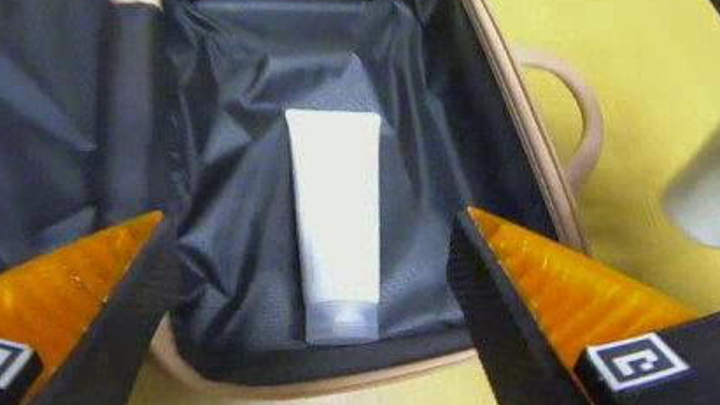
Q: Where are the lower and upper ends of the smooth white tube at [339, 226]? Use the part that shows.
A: [342, 343] and [335, 108]
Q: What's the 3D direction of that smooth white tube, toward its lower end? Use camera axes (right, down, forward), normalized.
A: [0.04, 0.92, -0.38]
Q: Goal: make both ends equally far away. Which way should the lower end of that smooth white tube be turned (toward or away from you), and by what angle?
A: Turn it away from me by 21 degrees.
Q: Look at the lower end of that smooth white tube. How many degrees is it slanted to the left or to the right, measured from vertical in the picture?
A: Right by 1 degree.
